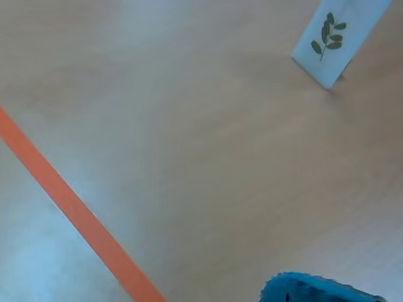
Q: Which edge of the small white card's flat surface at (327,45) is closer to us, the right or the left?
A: right
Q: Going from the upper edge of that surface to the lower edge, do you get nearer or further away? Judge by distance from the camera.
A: nearer
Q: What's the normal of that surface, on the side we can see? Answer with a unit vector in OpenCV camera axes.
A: (-0.52, -0.12, -0.85)
